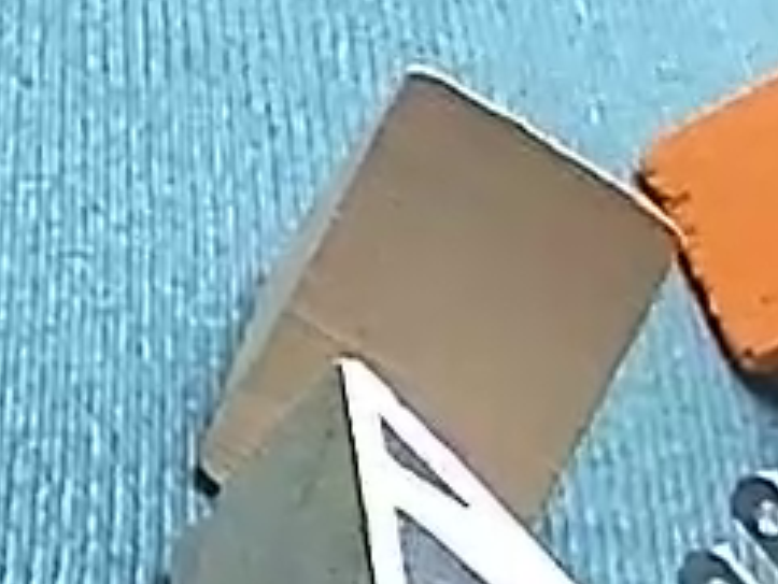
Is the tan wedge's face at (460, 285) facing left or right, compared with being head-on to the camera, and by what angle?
right by 14 degrees
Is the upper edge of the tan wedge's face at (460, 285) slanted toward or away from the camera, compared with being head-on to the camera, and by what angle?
toward by 3 degrees
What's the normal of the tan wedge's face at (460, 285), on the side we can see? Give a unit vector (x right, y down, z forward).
(0.20, 0.06, -0.98)
